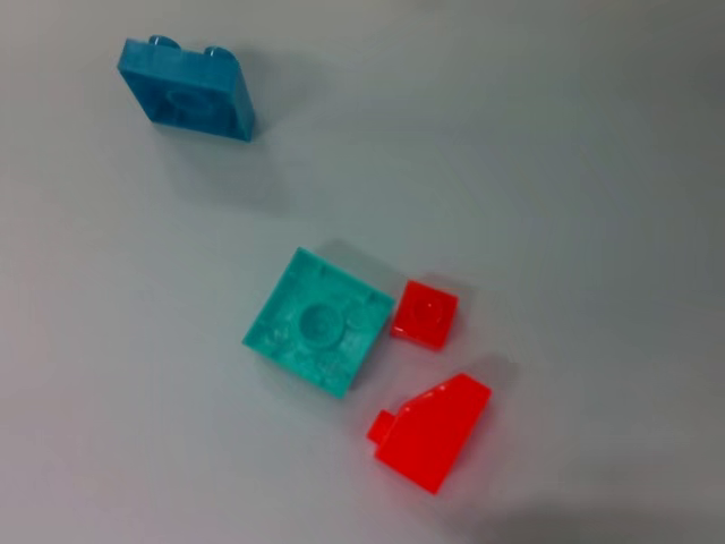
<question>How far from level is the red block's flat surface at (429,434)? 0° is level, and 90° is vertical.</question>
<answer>1°</answer>
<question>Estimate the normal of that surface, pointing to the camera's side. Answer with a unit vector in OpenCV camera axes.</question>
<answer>x=-0.02, y=-0.24, z=-0.97</answer>
